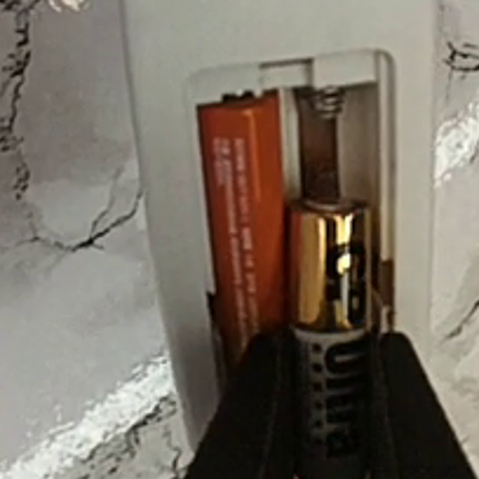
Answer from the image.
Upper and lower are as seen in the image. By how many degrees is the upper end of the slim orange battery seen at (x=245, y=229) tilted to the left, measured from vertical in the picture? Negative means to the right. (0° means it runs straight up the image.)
2

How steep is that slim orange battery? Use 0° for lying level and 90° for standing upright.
12°

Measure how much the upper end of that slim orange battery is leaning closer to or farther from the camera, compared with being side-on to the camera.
26° closer

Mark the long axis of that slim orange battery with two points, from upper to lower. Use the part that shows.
(x=242, y=93) and (x=250, y=364)

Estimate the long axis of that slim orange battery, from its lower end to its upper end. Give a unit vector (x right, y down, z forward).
(-0.02, -0.90, -0.43)

